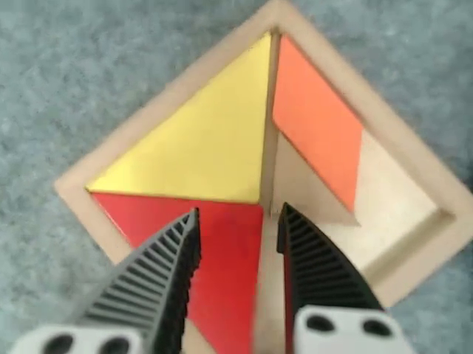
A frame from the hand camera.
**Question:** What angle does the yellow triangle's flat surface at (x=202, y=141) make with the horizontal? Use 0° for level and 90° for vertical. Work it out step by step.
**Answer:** Normal (right, down, forward): (-0.04, -0.05, -1.00)
Up: (-0.05, -0.04, -1.00)
Result: 1 degree

